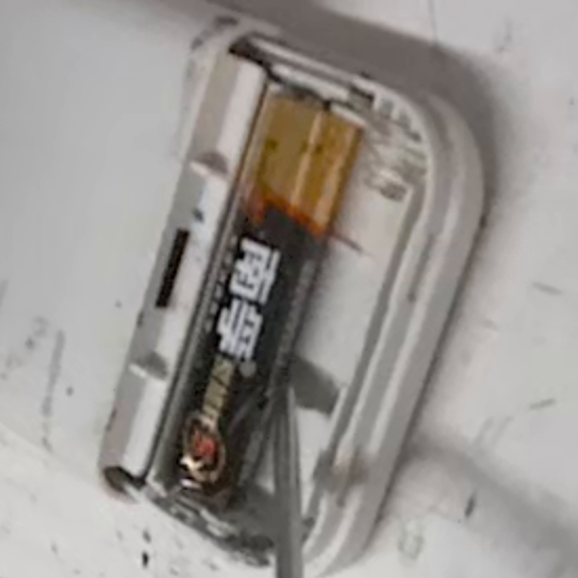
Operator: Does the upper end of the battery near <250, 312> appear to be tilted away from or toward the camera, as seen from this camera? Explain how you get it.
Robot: Ends: upper <315, 95>; lower <187, 523>
Axis, lower to upper (right, down, forward): (0.31, -0.94, -0.13)
Result: toward the camera
